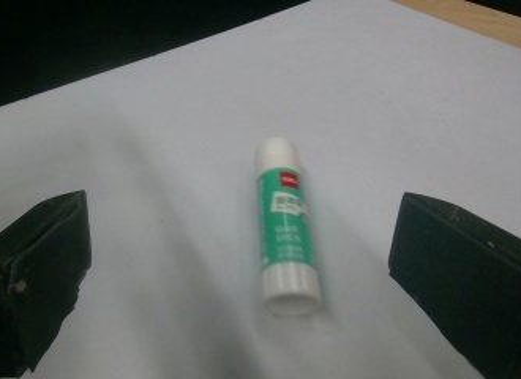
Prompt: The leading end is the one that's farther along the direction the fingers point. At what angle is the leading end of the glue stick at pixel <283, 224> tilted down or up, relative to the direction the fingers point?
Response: 32° up.

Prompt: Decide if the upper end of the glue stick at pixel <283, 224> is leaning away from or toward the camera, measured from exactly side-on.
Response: Away from the camera.

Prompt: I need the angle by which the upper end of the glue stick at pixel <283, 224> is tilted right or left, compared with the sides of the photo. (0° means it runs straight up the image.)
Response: 6° left.

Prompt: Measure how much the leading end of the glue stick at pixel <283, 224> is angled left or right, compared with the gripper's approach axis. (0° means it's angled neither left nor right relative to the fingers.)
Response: 4° right.

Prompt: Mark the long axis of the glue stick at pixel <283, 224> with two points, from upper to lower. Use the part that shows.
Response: <274, 138> and <292, 315>

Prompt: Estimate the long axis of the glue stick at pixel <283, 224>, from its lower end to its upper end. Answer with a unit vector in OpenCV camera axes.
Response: [-0.04, -0.76, 0.64]

